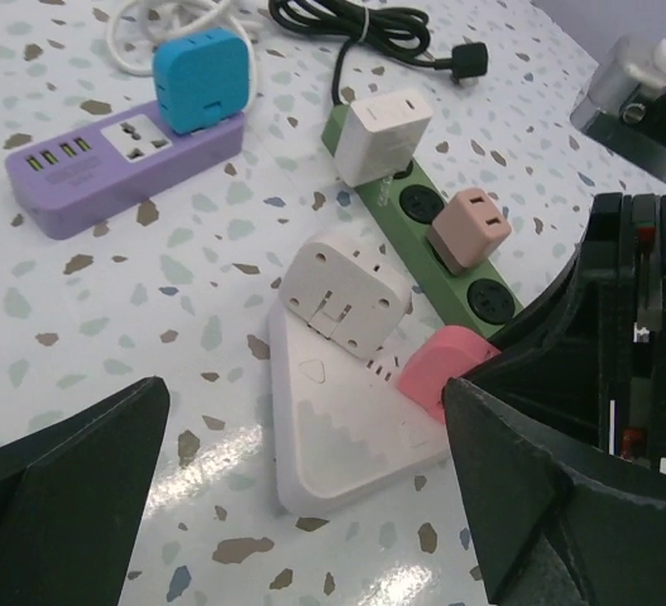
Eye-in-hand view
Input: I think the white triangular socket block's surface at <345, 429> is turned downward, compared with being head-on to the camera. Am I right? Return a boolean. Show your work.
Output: Normal (right, down, forward): x=0.38, y=-0.57, z=-0.73
Result: false
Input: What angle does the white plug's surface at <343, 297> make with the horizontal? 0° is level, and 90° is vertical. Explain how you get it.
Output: Normal (right, down, forward): x=-0.36, y=0.55, z=-0.75
Up: x=0.28, y=-0.48, z=-0.83
Result: 75°
